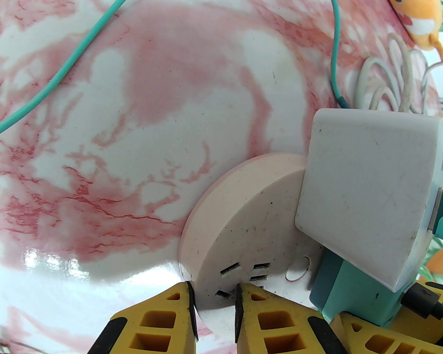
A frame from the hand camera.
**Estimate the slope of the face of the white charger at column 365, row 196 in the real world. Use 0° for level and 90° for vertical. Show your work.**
Normal (right, down, forward): [-0.88, 0.03, -0.47]
Up: [0.45, 0.21, -0.87]
Result: 89 deg.

